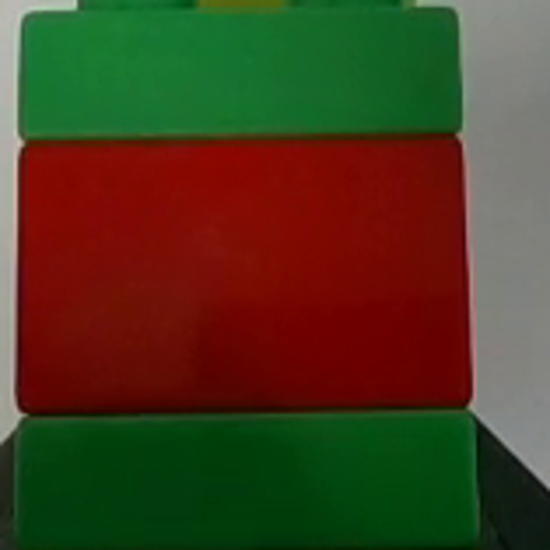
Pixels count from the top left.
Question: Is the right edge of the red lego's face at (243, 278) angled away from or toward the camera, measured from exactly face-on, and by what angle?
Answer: toward by 2°

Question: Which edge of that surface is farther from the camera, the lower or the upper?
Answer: upper

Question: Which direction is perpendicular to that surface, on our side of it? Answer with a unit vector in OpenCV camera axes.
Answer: (-0.01, -0.17, -0.99)

